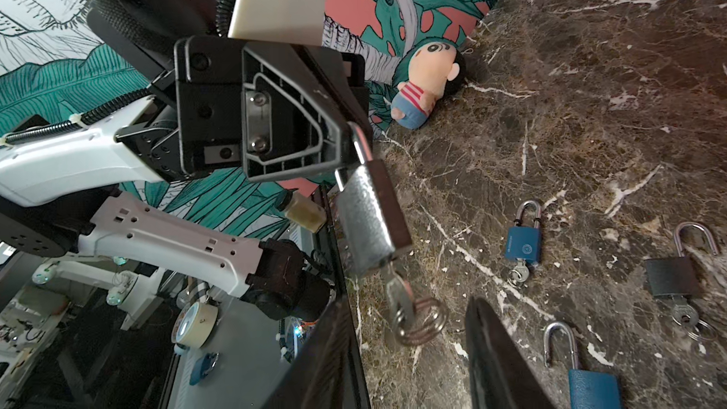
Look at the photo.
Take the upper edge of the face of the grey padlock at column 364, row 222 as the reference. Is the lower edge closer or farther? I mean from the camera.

Farther

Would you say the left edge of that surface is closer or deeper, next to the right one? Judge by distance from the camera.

Deeper

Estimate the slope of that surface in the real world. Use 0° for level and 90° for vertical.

35°

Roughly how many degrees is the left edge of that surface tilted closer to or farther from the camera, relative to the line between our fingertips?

Farther from the camera by 47°

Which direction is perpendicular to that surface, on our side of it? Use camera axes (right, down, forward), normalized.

(-0.81, 0.13, -0.58)

